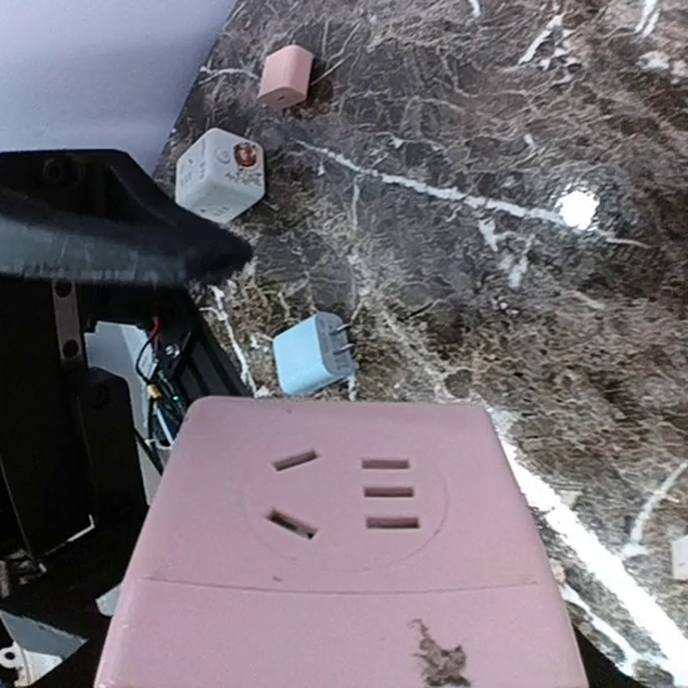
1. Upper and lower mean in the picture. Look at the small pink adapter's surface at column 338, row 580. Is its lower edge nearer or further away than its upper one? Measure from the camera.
Nearer.
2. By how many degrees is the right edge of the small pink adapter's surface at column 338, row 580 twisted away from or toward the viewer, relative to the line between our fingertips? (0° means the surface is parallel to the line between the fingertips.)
2° away.
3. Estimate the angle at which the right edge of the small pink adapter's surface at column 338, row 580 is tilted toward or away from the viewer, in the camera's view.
2° away.
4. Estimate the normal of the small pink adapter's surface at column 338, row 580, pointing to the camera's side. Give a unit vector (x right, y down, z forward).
[0.04, -0.88, -0.47]
